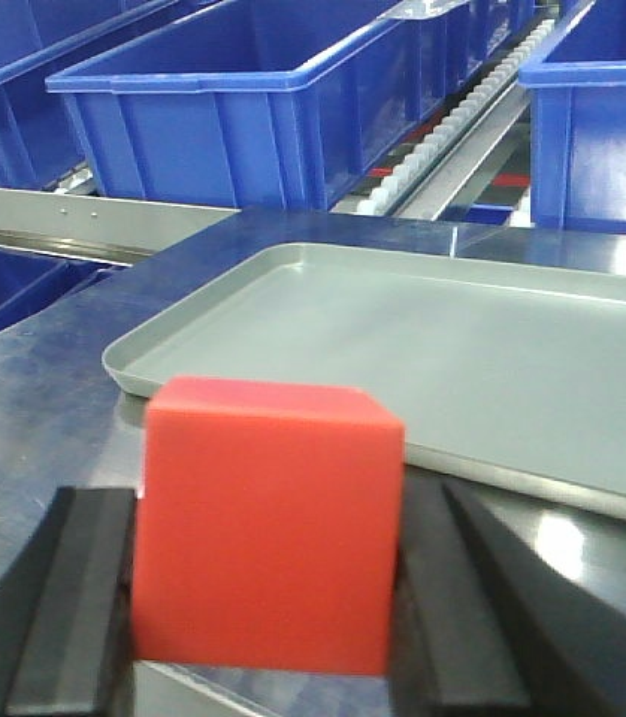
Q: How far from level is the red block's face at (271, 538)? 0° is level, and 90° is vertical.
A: 68°
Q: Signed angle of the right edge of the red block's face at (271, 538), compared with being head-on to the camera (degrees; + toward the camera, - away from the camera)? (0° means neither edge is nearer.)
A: -4
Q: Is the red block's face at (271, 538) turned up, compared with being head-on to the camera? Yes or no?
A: no
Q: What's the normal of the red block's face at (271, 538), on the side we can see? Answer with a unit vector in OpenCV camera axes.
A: (0.12, 0.10, -0.99)
